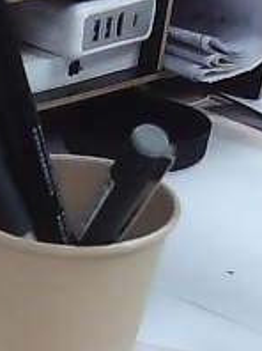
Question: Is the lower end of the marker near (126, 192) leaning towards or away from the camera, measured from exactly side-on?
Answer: away from the camera

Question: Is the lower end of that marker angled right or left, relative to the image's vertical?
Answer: left

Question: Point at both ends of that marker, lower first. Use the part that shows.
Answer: (91, 250) and (163, 130)

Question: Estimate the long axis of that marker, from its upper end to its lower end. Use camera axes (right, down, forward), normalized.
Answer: [-0.42, 0.72, 0.56]

